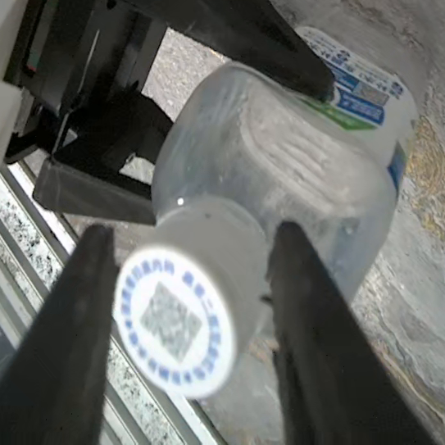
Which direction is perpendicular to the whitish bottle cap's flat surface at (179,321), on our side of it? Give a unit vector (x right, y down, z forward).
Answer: x=-0.31, y=0.45, z=-0.83
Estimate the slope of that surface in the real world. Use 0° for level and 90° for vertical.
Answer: 7 deg
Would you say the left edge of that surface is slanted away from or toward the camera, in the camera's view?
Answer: away
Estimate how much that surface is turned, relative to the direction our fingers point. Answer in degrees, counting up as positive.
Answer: 23
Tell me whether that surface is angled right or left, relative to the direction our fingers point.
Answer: left
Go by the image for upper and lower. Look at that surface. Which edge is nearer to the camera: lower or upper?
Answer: upper
